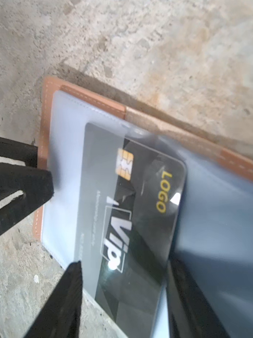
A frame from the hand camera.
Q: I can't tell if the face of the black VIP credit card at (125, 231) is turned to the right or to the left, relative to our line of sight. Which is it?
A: left
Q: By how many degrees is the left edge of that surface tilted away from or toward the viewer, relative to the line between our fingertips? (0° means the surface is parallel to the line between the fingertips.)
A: away by 42 deg
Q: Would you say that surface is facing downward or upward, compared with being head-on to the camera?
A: down
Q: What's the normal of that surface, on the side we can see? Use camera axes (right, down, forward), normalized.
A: (-0.66, 0.19, -0.73)
